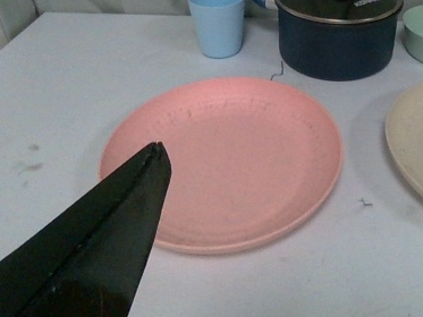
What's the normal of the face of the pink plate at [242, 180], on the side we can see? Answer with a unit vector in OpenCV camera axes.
[-0.10, -0.72, -0.69]

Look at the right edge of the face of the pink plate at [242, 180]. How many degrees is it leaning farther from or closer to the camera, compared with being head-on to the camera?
closer by 5°

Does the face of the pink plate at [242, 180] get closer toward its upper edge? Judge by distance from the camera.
no

